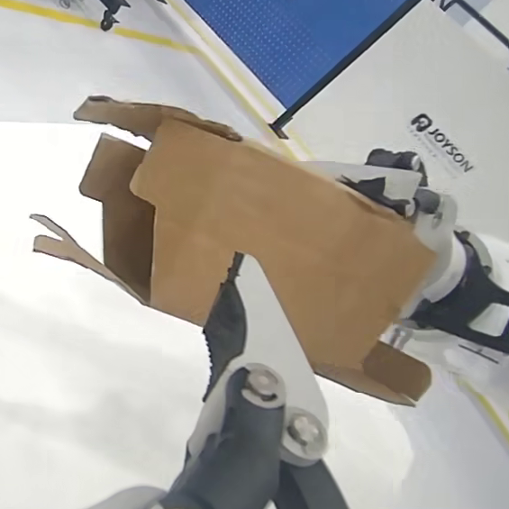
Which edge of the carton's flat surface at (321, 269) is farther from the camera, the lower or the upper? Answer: The lower edge.
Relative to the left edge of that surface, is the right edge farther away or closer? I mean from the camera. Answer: Farther away.
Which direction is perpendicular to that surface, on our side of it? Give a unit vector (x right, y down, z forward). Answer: [0.52, 0.34, -0.78]
